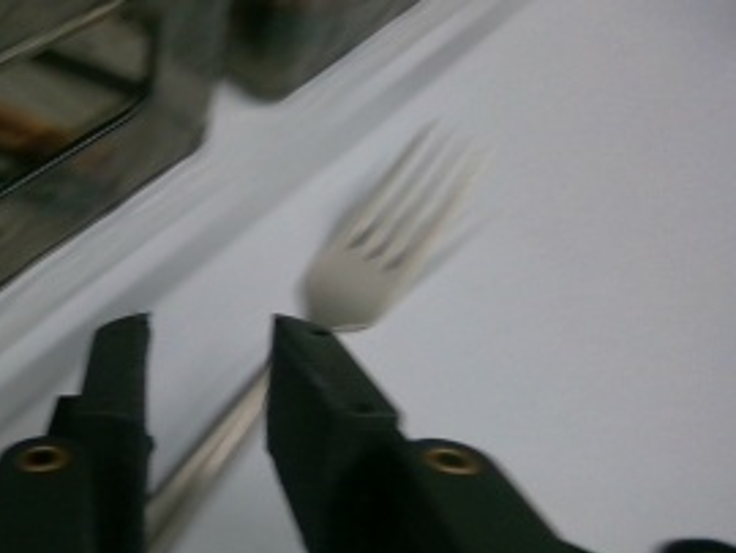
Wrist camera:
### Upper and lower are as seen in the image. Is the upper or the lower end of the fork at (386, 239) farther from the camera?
Upper

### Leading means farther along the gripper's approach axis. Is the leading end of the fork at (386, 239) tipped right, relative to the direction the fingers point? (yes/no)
Yes

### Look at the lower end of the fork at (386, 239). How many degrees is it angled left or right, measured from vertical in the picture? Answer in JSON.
{"direction": "left", "degrees": 36}

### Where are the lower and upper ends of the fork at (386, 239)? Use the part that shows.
(322, 326) and (457, 141)

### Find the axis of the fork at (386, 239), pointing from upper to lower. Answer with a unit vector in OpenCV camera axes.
[-0.42, 0.61, -0.67]

